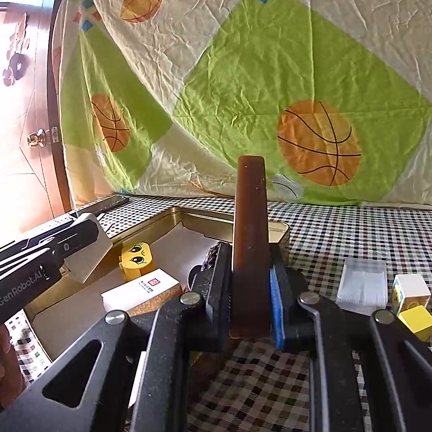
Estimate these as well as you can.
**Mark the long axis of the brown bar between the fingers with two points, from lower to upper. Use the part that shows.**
x=247, y=338 and x=254, y=155

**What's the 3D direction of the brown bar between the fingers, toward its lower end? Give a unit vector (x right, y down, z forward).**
(-0.11, 0.86, -0.49)

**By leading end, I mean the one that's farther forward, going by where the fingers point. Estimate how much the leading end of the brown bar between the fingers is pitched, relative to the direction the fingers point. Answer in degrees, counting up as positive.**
38

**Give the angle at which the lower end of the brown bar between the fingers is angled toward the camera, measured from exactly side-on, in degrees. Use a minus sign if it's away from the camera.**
26

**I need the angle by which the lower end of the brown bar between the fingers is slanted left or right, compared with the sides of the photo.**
left by 2°

